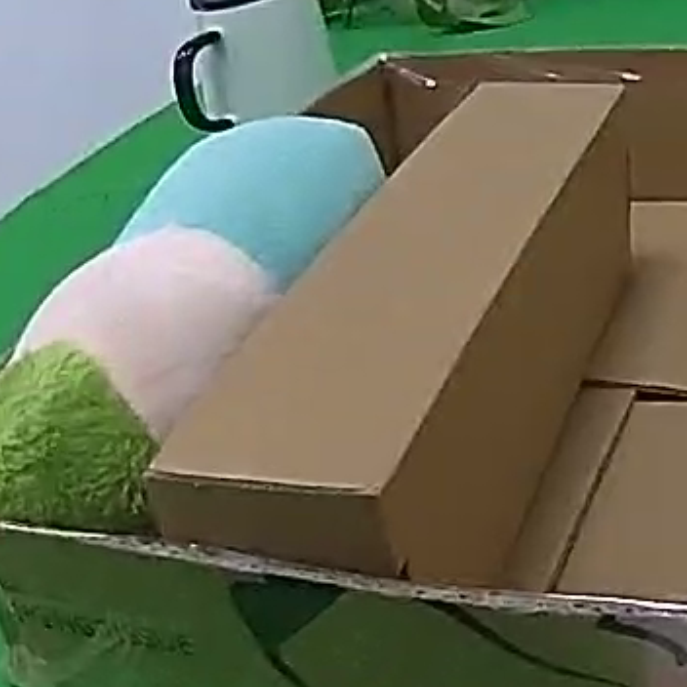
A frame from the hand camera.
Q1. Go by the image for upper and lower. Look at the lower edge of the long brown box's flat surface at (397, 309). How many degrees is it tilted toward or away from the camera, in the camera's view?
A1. 60° toward the camera

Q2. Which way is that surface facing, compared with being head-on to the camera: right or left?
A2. left

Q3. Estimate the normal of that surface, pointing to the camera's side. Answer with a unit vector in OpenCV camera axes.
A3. (-0.15, -0.85, -0.51)

